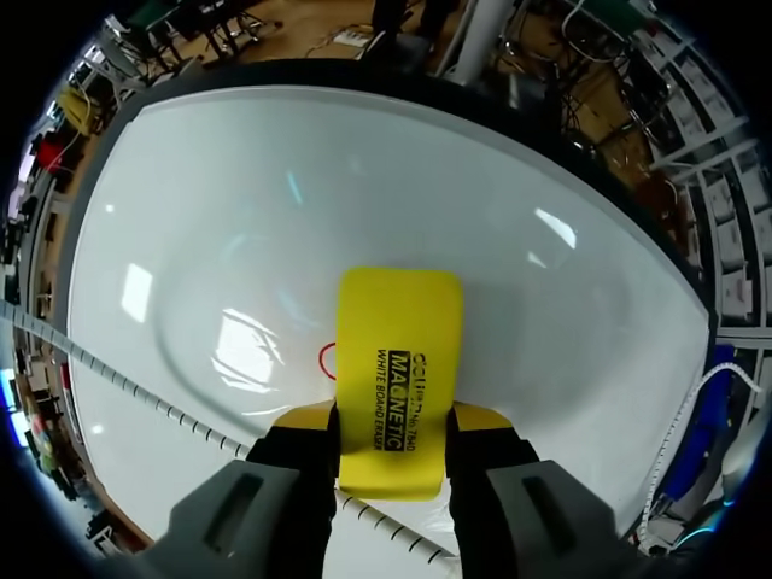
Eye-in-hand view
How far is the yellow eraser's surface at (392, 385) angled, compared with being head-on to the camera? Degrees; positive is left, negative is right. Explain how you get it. Normal (right, down, forward): [-0.02, -0.11, -0.99]
Result: 0
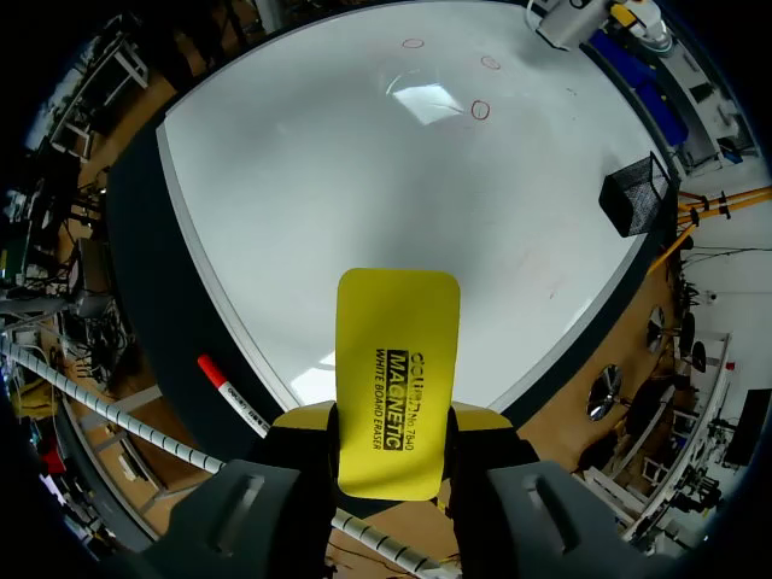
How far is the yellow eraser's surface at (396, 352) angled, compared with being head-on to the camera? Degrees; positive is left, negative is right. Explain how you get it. Normal (right, down, forward): [0.00, -0.24, -0.97]
Result: -2
